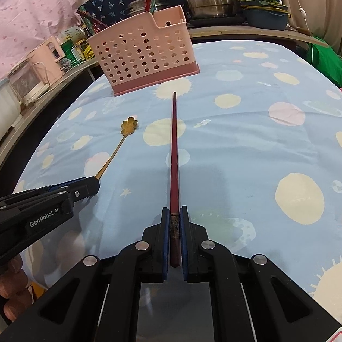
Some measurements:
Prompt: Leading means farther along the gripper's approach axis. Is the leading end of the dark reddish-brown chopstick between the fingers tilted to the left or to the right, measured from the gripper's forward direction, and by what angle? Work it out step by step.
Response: Ends: upper (174, 91); lower (175, 267)
Axis, lower to upper (right, down, forward): [0.01, -0.76, 0.65]
Fingers: [0.02, -0.25, 0.97]
Result: 0°

